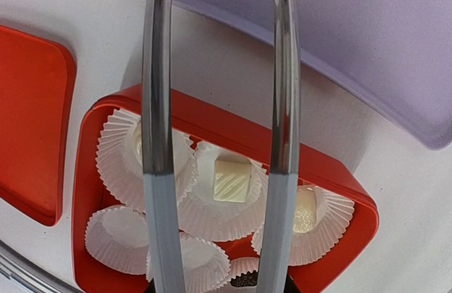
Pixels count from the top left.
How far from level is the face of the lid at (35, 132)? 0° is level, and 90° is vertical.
0°
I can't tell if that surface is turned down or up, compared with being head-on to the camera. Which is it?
down
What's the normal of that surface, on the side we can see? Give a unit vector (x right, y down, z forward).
(-0.03, 0.37, -0.93)
